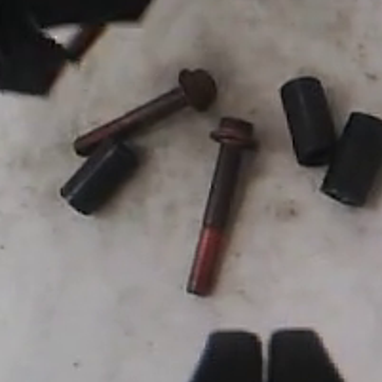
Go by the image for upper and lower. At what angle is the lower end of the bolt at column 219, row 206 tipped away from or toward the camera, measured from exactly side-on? 6 deg toward
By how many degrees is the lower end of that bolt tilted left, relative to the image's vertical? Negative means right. 13
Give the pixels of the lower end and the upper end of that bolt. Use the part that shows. column 199, row 296 and column 239, row 119
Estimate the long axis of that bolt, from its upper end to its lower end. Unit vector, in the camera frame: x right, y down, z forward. (-0.22, 0.97, -0.12)
